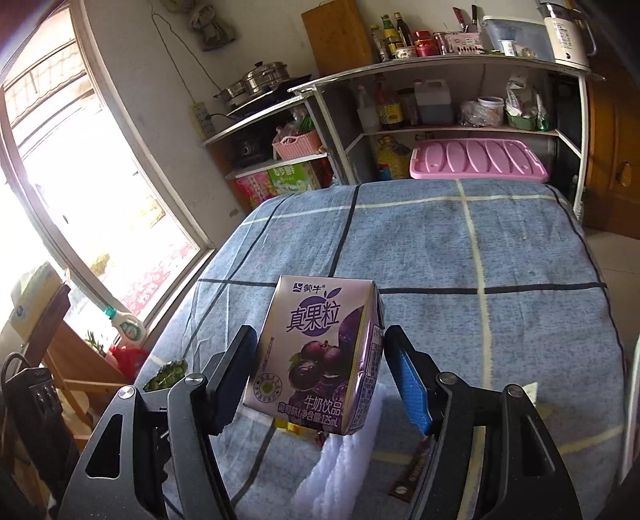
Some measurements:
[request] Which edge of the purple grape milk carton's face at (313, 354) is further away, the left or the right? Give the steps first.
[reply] Normal (right, down, forward): (-0.33, -0.53, -0.78)
Result: Left.
